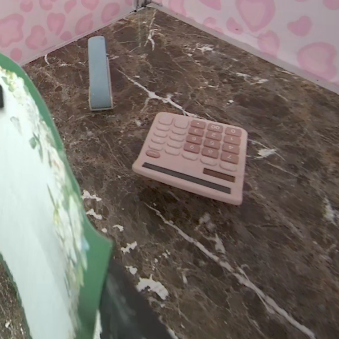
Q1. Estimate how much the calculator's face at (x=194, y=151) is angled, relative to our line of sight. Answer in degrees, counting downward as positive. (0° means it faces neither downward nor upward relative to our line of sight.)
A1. -47

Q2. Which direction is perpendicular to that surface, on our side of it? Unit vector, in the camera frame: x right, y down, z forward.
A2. x=0.10, y=-0.69, z=-0.72

